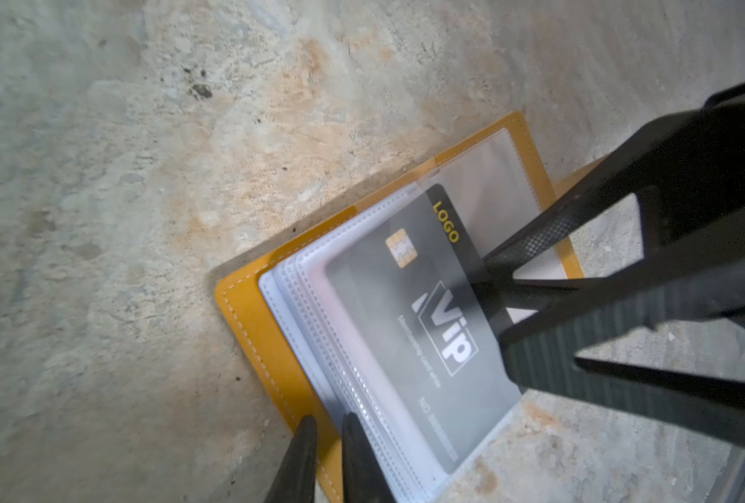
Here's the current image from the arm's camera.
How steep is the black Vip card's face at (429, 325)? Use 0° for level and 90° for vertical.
4°

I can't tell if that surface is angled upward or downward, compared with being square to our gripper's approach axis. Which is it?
up

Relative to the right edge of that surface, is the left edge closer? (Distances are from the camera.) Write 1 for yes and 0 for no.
1

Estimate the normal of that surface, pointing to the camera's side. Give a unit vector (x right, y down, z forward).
(0.42, -0.08, -0.90)

